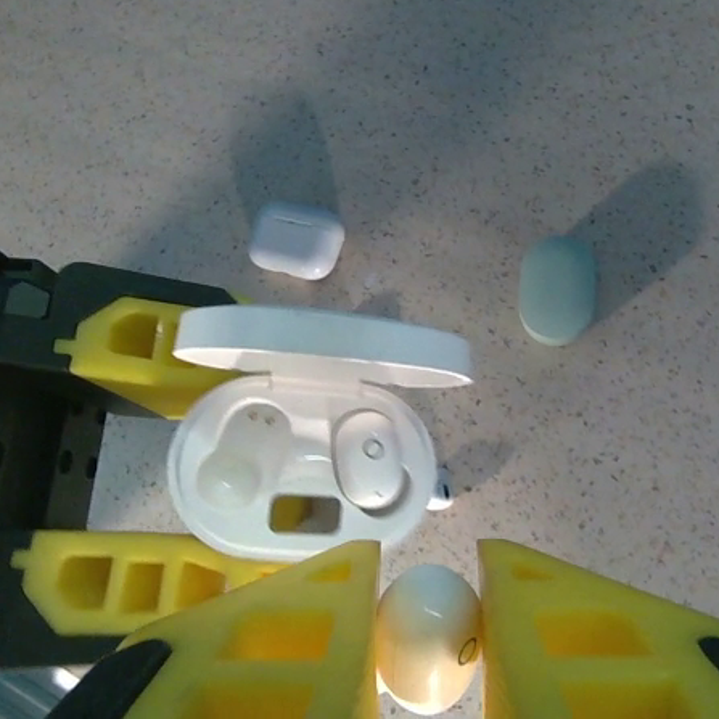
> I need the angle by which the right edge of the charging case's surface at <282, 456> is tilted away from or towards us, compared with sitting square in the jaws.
away from us by 13°
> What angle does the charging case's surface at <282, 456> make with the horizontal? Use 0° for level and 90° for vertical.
25°
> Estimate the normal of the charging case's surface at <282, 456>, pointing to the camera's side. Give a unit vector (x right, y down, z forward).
[0.13, -0.11, -0.99]
